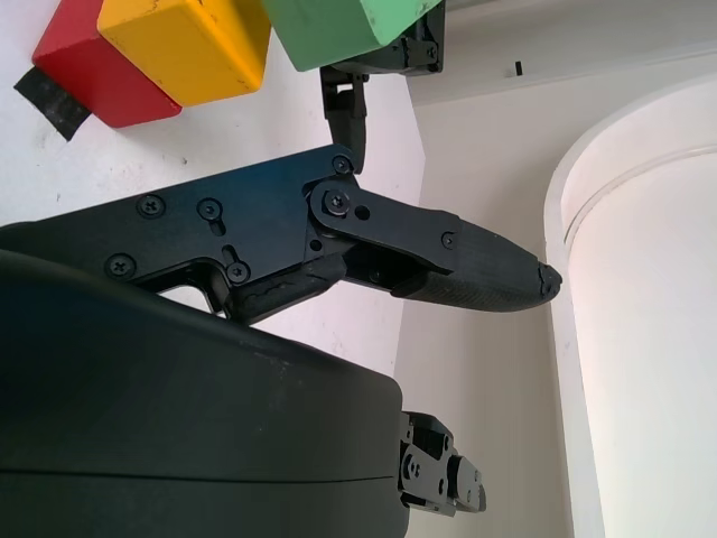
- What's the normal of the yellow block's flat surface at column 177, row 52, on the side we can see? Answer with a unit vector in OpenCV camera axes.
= [-0.08, 0.95, -0.31]
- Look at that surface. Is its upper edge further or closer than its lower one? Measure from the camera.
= Closer.
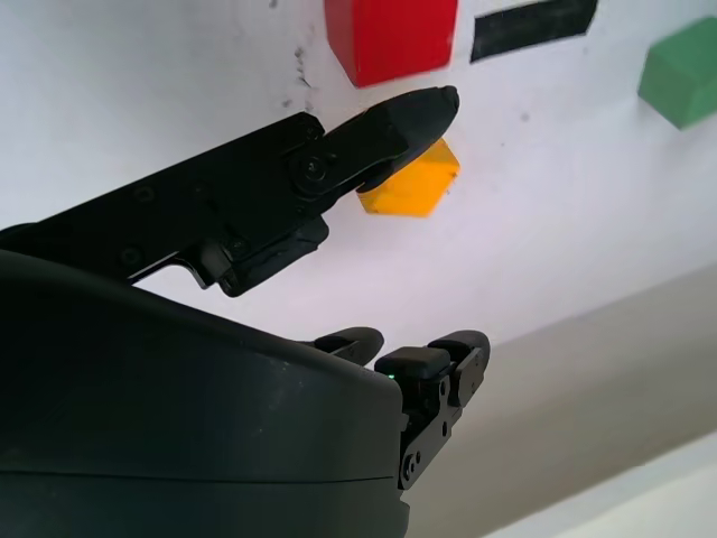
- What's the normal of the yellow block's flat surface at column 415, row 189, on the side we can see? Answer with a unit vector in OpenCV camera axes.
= [0.32, 0.81, -0.49]
